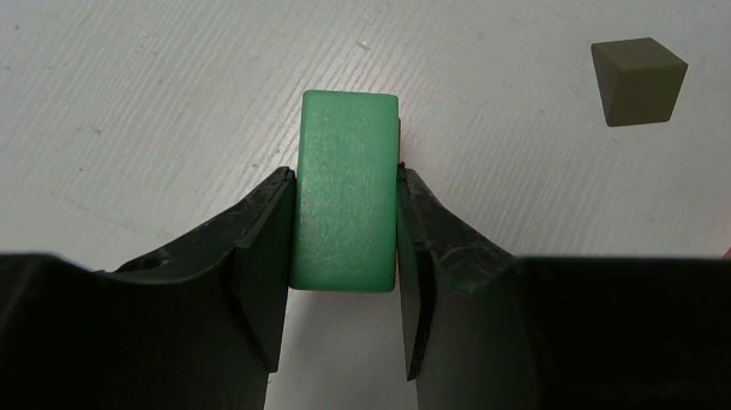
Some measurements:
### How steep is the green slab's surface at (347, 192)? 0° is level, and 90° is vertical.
3°

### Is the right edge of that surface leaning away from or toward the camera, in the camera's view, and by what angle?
0°

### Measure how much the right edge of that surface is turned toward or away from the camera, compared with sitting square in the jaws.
3° away from the camera

